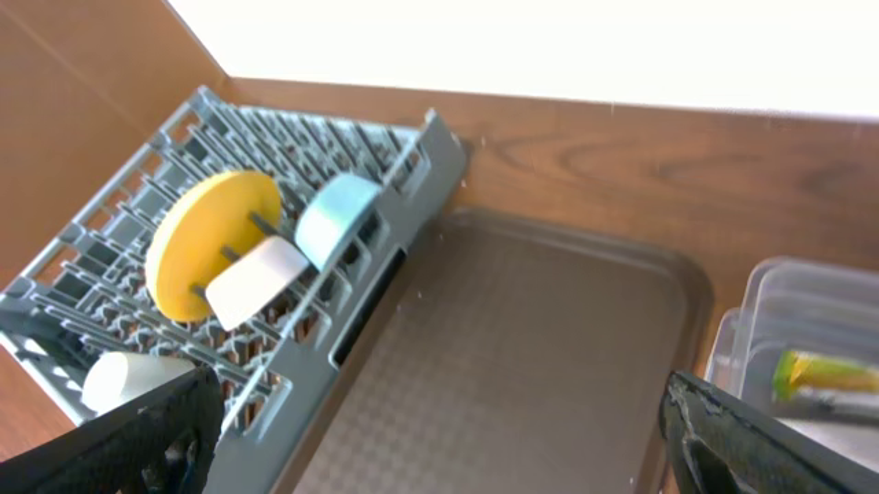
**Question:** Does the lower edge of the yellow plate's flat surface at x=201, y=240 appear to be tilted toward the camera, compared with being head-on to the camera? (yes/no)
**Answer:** No

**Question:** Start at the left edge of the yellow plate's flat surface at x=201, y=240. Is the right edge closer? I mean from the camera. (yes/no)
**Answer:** No

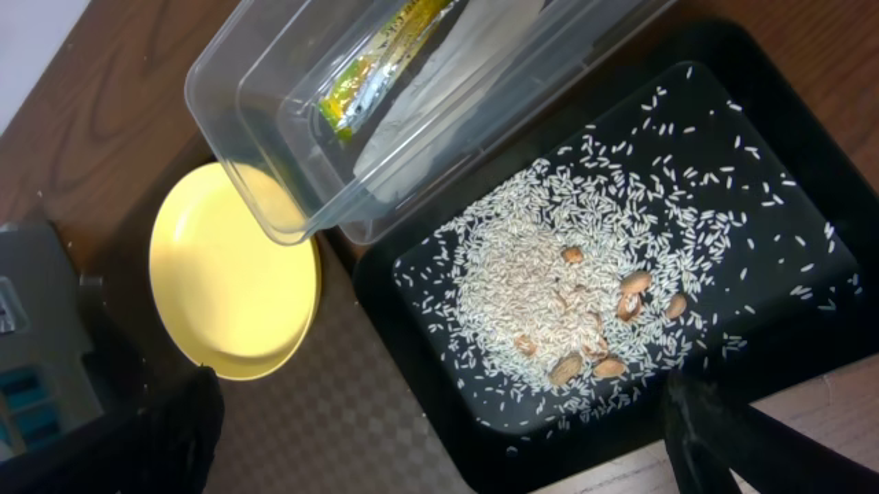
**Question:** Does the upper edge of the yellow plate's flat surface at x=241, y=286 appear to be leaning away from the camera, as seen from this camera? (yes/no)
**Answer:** No

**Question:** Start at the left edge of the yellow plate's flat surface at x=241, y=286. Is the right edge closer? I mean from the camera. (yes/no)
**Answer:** Yes

